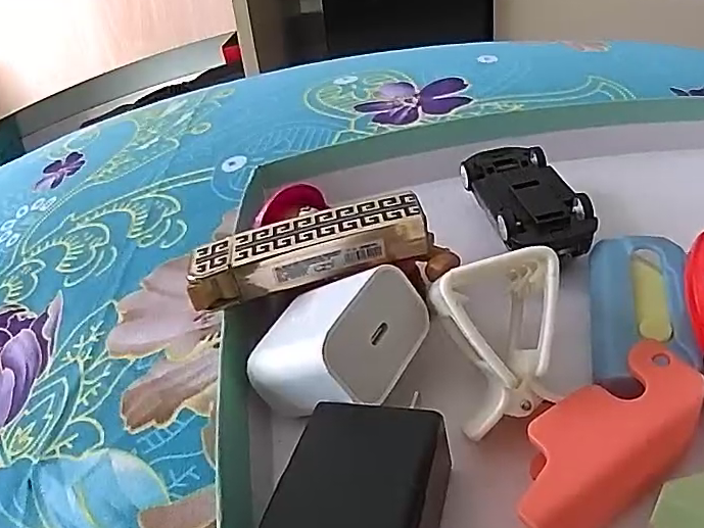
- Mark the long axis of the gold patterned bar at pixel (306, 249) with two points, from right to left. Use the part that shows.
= (427, 216) and (187, 289)
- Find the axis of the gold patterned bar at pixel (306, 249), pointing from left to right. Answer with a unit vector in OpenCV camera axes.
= [0.97, -0.26, -0.01]
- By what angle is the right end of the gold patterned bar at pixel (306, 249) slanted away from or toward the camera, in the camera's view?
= 4° toward
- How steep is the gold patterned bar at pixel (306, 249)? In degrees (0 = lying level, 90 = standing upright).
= 0°
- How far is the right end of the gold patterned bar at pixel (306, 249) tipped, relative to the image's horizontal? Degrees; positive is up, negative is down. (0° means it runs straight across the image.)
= 17
